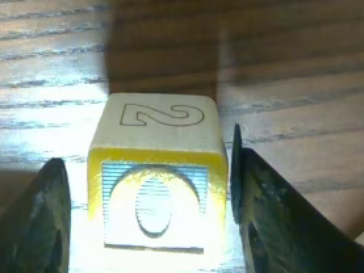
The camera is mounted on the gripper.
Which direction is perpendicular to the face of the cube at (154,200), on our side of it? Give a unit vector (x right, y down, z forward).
x=-0.01, y=0.35, z=-0.94
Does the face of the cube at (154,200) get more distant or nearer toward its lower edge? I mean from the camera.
More distant.
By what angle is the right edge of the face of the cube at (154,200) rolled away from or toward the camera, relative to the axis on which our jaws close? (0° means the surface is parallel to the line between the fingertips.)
5° toward.
